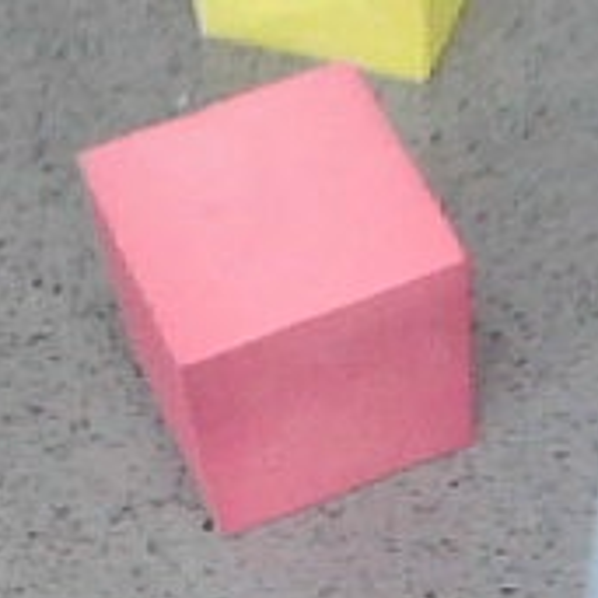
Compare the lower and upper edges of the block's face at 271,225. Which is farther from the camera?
upper
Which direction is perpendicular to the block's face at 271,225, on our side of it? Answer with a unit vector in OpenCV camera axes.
(-0.09, -0.65, -0.76)
